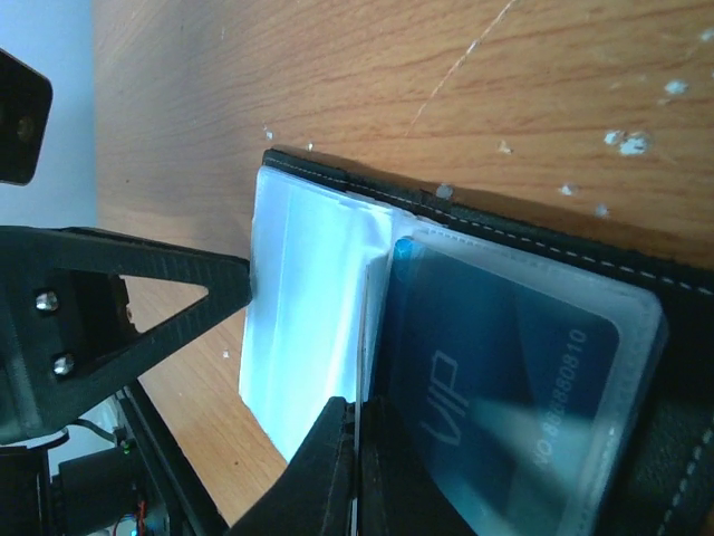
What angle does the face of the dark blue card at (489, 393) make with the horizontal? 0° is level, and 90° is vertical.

2°

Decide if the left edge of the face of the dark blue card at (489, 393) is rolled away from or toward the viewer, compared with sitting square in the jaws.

away

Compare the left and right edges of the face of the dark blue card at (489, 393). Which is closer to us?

right

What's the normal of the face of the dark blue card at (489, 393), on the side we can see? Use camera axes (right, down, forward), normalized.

[-0.79, 0.03, -0.62]

